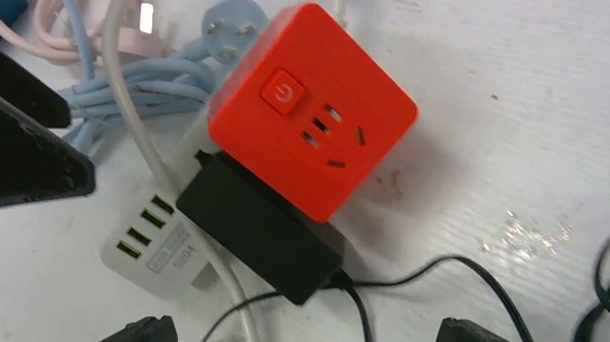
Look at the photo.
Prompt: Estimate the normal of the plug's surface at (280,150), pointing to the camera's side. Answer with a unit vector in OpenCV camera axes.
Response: (0.16, 0.24, -0.96)

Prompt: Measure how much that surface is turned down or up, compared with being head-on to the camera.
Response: down by 12°

